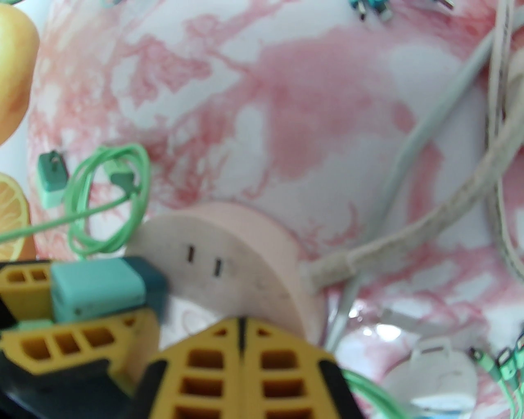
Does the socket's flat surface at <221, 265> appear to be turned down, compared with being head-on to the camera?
yep
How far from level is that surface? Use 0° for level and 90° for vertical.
9°
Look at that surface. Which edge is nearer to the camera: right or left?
the right edge
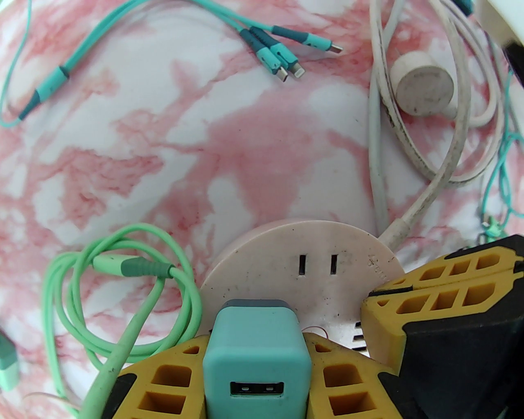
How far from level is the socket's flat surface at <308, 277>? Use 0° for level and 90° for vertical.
2°
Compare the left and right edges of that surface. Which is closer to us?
the left edge
